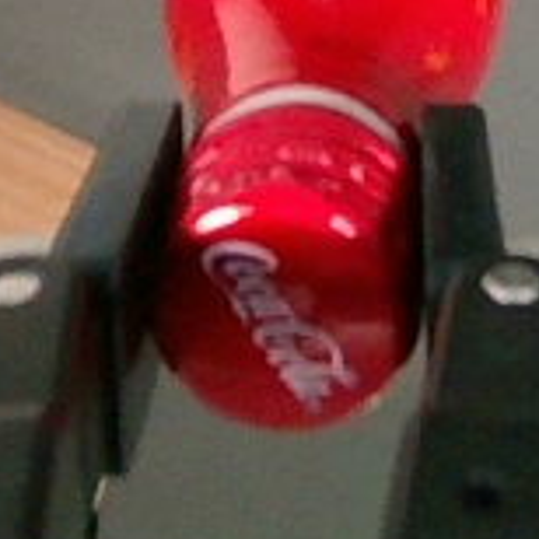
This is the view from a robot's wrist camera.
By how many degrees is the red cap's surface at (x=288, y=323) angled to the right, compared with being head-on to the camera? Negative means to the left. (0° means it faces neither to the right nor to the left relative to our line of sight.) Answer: -2
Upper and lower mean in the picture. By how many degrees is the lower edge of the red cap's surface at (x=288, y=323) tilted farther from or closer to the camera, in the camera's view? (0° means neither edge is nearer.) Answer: farther from the camera by 41 degrees
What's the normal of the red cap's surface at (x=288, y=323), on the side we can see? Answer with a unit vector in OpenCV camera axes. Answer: x=-0.04, y=0.64, z=-0.77
